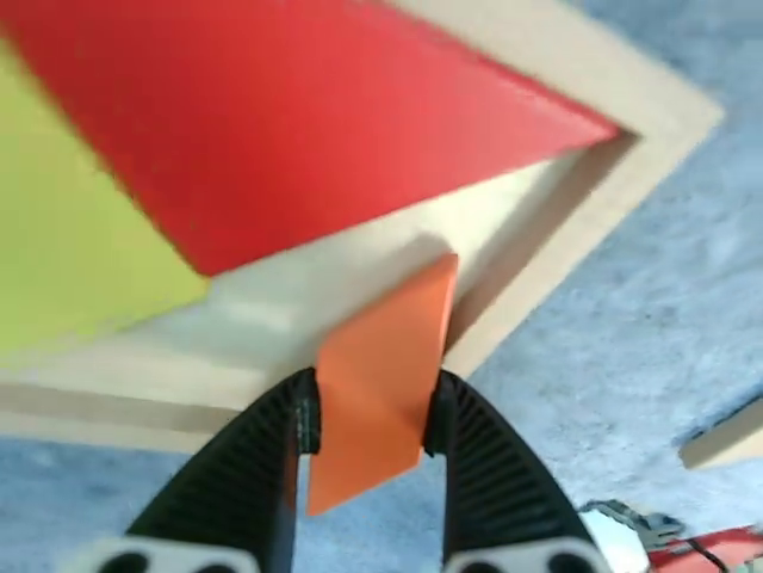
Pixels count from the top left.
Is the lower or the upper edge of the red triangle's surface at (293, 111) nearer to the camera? upper
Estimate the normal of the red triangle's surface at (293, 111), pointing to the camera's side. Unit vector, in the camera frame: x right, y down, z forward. (0.12, 0.70, -0.71)
